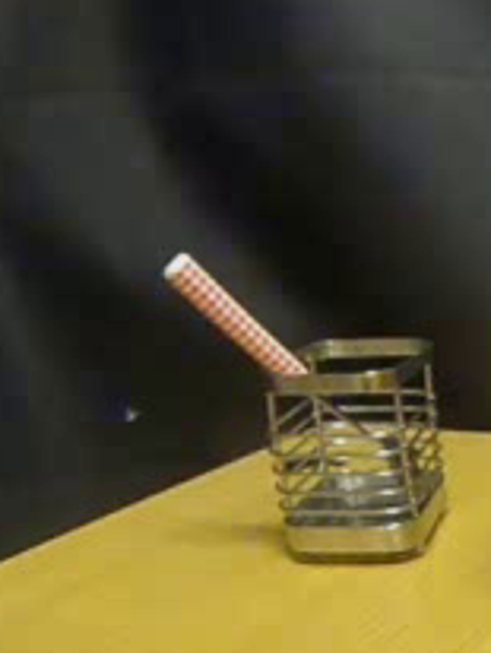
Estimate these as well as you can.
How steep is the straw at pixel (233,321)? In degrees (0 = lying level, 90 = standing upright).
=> 49 degrees
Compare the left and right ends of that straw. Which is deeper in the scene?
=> right
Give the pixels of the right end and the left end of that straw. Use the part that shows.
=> (297,378) and (172,262)
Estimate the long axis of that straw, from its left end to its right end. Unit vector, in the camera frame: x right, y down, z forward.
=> [0.67, 0.62, 0.41]
